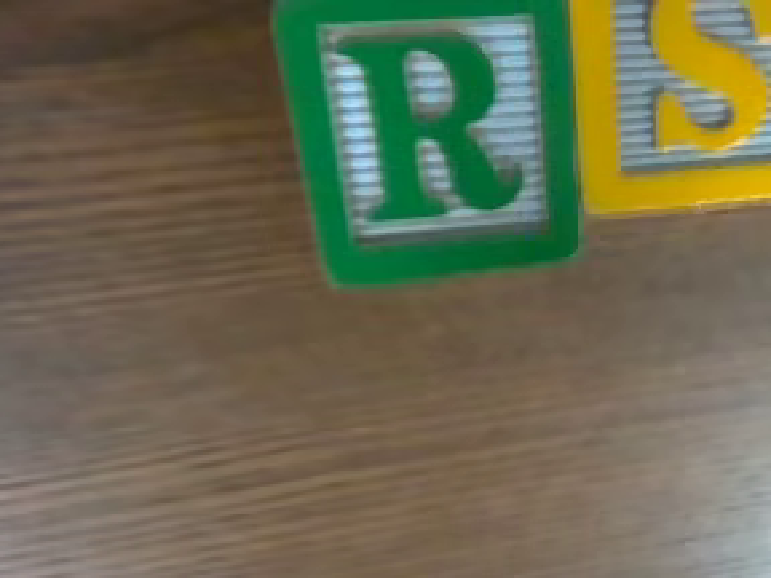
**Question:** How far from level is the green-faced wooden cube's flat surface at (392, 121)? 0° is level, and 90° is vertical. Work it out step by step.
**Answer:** Normal (right, down, forward): [0.01, 0.22, -0.98]
Up: [0.00, 0.22, -0.98]
Result: 0°

